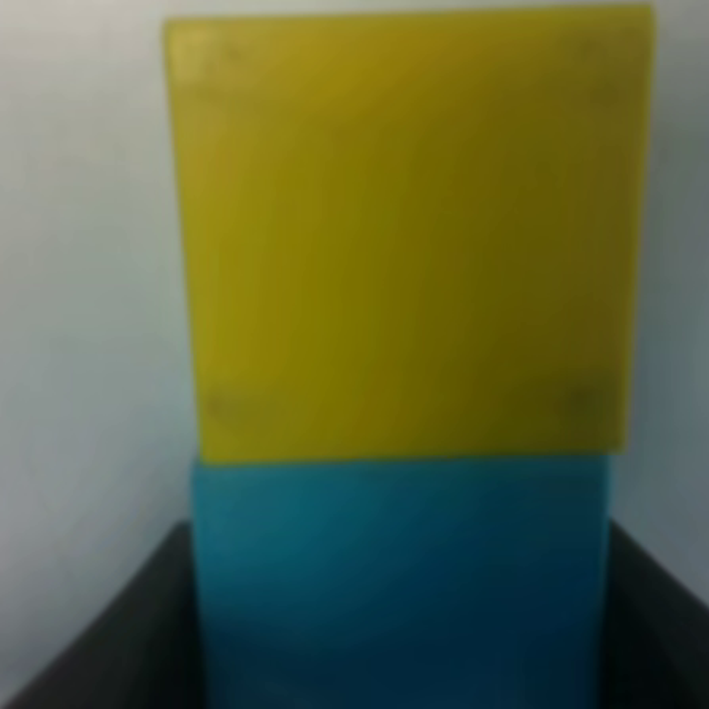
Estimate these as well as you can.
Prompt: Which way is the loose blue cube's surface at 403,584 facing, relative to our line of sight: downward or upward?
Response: downward

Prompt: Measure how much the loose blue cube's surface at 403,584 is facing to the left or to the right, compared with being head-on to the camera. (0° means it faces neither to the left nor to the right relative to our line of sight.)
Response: to the right by 4 deg

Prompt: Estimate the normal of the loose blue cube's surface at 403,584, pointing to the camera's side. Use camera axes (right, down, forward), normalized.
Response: [0.02, 0.33, -0.95]

